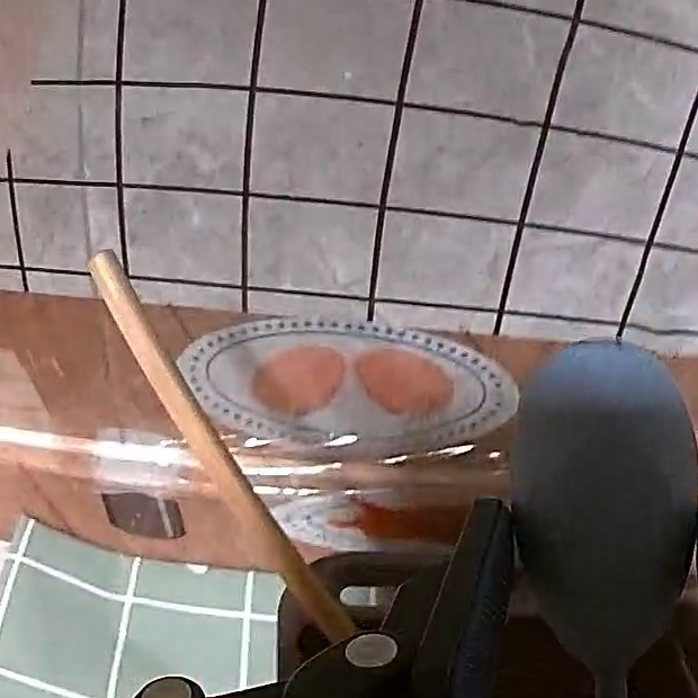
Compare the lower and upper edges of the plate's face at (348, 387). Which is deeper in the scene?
The lower edge
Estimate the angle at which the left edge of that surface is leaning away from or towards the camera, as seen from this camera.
5 degrees away from the camera
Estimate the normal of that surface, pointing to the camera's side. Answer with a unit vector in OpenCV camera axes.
(-0.08, 0.56, -0.82)
